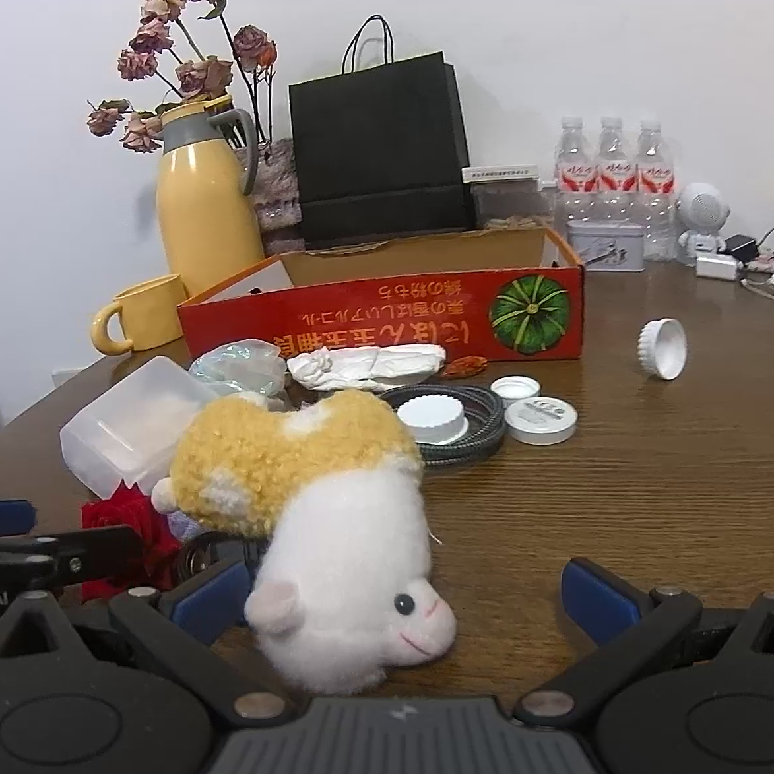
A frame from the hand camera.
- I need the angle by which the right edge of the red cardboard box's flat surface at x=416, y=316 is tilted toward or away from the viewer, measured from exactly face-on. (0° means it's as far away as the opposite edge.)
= 9° toward.
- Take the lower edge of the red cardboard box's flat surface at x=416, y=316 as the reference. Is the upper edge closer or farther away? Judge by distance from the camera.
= Closer.
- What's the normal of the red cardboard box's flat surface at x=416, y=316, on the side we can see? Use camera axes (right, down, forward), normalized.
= x=-0.19, y=0.46, z=-0.87
